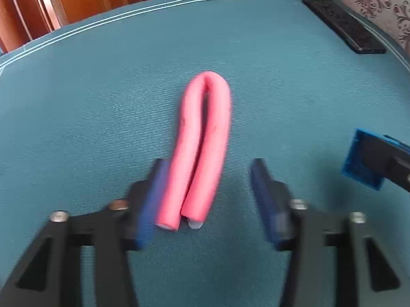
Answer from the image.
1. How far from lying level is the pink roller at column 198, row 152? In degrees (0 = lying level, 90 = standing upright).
1 deg
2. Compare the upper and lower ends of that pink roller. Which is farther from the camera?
The upper end
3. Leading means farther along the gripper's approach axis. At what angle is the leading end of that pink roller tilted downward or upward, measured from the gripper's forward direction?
Upward by 39 deg
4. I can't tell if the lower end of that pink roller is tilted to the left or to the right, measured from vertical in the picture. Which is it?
To the left
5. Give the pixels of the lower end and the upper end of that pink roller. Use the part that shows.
column 183, row 232 and column 213, row 72
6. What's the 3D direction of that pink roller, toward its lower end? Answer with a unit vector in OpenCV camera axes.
(-0.16, 0.90, -0.40)
